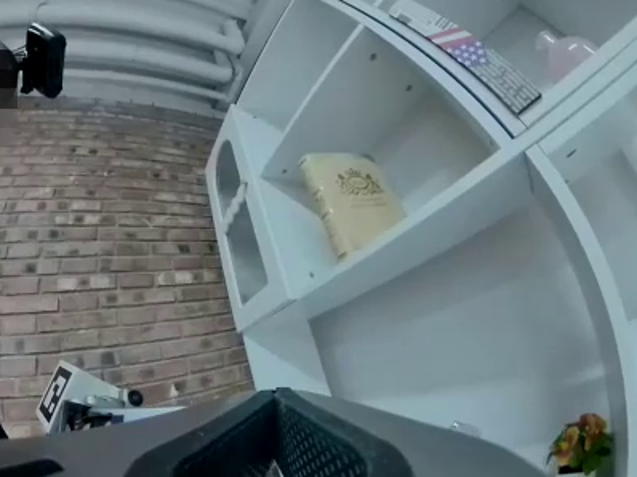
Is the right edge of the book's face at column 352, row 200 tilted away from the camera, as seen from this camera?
yes
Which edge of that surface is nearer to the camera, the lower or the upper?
lower
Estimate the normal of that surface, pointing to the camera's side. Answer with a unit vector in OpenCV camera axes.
x=0.34, y=-0.47, z=-0.82
